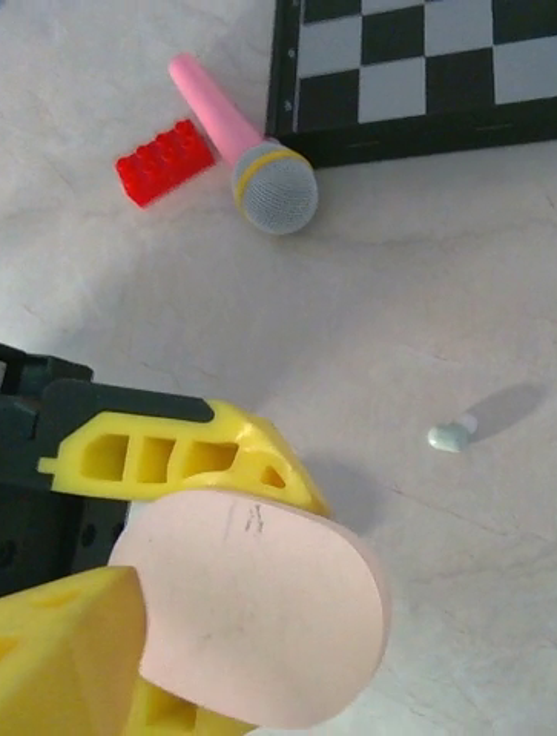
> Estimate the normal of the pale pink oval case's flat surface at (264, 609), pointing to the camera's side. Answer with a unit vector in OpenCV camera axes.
x=-0.36, y=-0.20, z=-0.91
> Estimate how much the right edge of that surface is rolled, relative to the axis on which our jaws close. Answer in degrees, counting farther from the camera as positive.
-14
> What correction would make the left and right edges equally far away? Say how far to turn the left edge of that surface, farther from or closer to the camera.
turn it 22° closer to the camera
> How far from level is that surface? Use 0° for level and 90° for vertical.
3°
